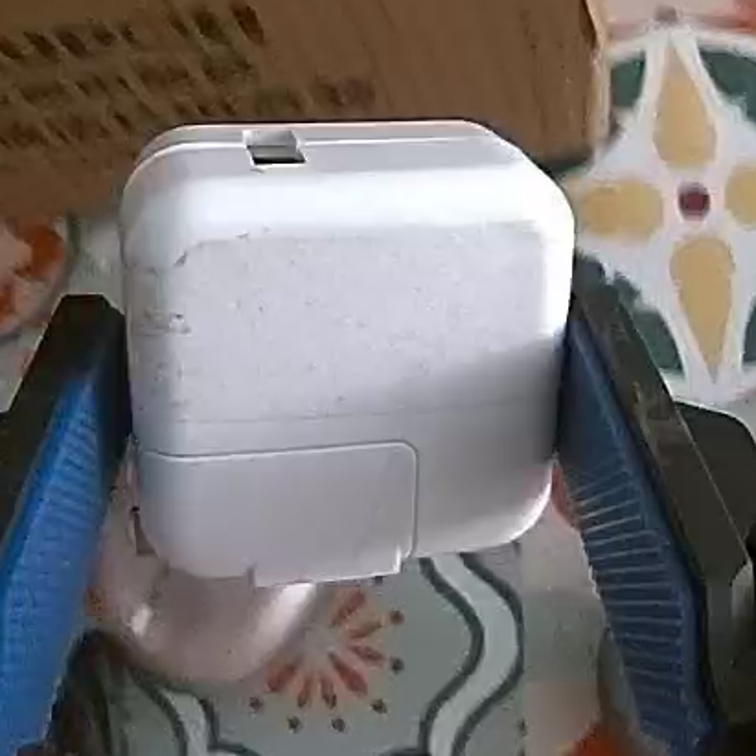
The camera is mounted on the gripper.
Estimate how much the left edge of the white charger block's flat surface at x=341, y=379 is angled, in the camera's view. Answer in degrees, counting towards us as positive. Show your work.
Normal (right, down, forward): x=0.21, y=0.47, z=-0.86
Result: 12
